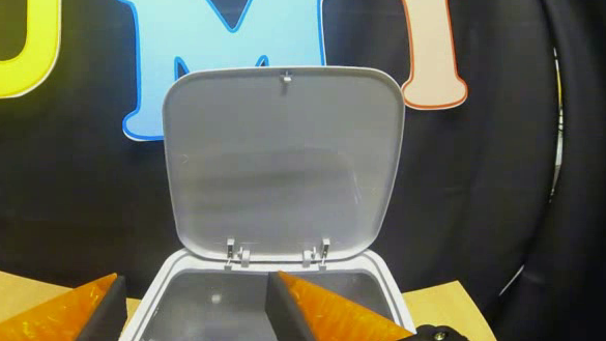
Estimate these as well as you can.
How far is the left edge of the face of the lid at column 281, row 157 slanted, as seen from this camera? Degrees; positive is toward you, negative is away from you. 7
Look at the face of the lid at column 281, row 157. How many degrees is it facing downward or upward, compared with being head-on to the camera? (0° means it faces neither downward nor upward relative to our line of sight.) 24 deg down
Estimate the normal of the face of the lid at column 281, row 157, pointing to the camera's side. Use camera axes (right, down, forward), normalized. [0.16, 0.45, -0.88]
